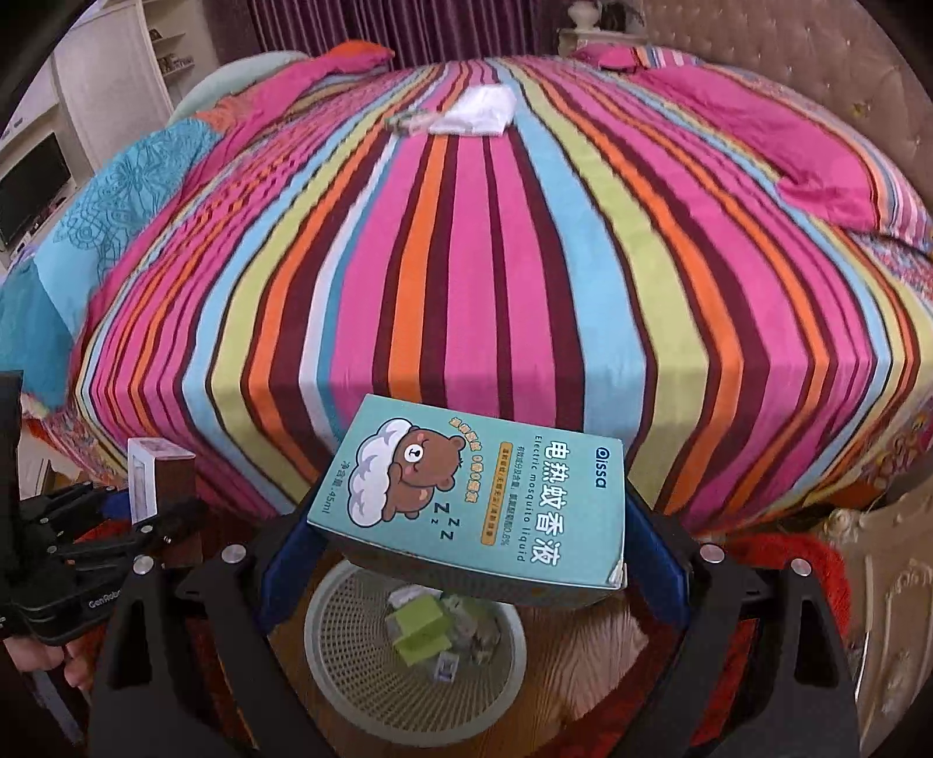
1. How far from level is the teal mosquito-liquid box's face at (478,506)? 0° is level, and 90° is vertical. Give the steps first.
Normal (right, down, forward): x=0.00, y=-0.66, z=-0.75
Up: x=-0.13, y=-0.55, z=-0.83
Result: 11°
